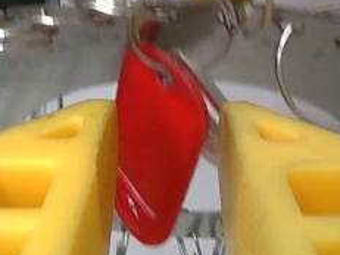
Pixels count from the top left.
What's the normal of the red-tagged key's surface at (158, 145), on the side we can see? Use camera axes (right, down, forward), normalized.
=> (-0.48, 0.48, -0.73)
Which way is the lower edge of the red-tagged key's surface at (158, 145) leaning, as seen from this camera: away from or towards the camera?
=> away
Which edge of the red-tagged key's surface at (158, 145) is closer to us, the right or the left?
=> the right edge
